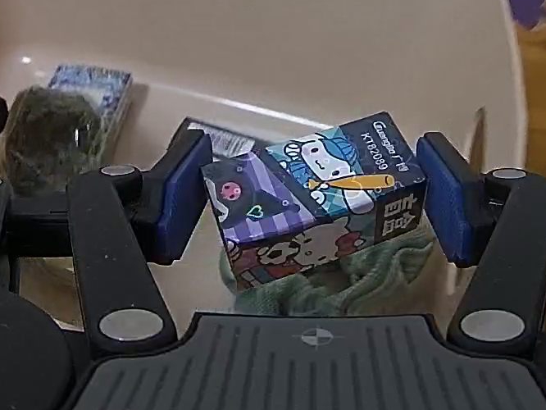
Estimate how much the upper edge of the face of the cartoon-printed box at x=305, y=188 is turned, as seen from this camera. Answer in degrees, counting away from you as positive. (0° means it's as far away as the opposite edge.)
32
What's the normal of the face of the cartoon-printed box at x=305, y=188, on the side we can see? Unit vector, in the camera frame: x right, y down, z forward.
(-0.02, -0.51, -0.86)
